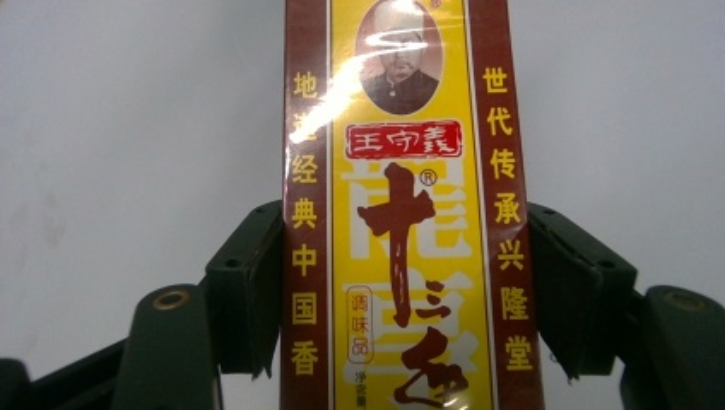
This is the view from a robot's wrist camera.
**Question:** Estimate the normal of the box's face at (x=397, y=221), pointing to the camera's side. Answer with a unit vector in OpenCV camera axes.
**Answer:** (-0.03, -0.16, -0.99)

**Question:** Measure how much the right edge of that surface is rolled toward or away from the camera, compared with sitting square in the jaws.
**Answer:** 2 degrees toward the camera.

